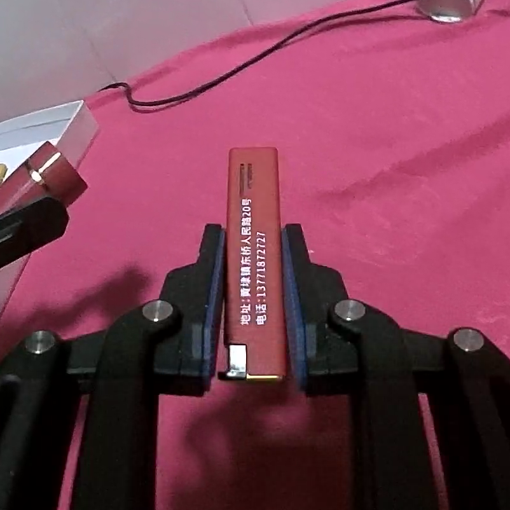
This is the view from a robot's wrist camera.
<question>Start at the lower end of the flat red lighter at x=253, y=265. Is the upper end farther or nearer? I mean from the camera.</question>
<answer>farther</answer>
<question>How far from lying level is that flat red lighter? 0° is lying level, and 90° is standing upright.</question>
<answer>8°</answer>
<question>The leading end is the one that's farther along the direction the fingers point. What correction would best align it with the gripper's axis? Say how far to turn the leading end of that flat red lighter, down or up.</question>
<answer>turn it 33° down</answer>
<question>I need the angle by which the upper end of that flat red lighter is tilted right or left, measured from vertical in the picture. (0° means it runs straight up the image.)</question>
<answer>2° left</answer>
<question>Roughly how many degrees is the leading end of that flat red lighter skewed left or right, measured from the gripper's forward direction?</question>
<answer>2° left</answer>
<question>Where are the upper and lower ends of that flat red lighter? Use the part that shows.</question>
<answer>x=249, y=147 and x=256, y=382</answer>
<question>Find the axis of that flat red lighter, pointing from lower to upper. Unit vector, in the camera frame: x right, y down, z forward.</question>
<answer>x=-0.03, y=-0.91, z=0.41</answer>
